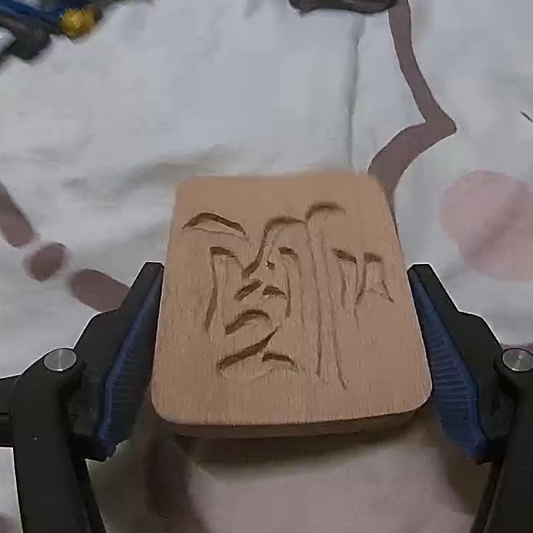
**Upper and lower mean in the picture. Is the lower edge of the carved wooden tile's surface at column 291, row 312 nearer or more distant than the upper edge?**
Nearer

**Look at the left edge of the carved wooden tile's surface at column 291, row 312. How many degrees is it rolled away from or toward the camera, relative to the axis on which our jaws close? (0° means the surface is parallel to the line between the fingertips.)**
Away by 1 degree

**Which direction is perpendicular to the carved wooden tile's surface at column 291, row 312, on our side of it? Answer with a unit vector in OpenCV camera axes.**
[-0.04, -0.48, -0.88]

